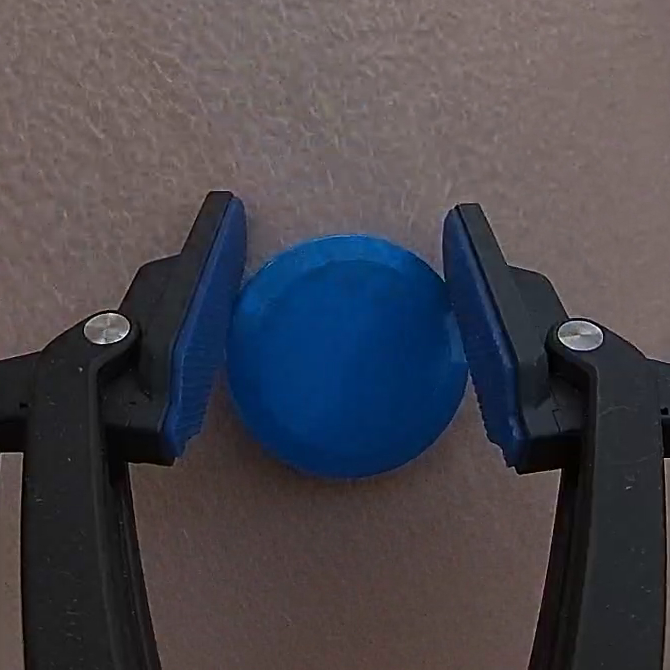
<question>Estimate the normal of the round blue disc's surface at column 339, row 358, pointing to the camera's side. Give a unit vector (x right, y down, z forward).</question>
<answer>(0.14, 0.11, -0.98)</answer>
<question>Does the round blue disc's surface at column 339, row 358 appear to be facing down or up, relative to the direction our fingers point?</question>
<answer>up</answer>
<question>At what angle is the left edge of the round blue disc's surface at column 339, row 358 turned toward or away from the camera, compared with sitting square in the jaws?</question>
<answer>toward by 8 deg</answer>
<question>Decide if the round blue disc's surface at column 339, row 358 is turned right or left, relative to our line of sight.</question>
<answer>right</answer>
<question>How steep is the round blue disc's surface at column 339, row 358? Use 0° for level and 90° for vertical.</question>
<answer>8 deg</answer>
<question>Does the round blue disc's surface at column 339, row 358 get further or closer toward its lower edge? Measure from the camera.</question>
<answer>further</answer>
